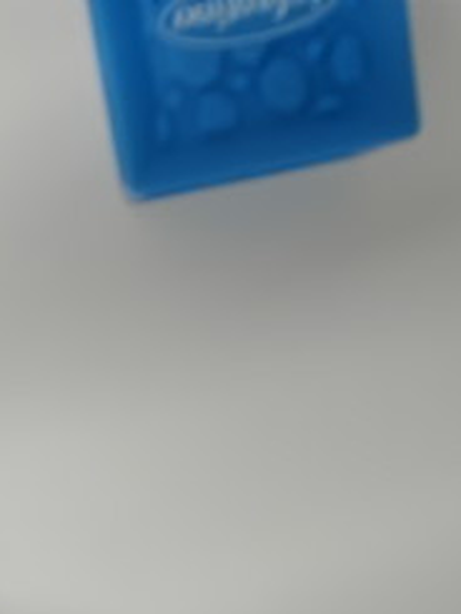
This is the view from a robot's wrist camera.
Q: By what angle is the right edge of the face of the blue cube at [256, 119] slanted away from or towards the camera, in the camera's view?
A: 4 deg away
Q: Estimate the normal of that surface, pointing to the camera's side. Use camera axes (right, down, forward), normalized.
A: [0.05, 0.06, -1.00]
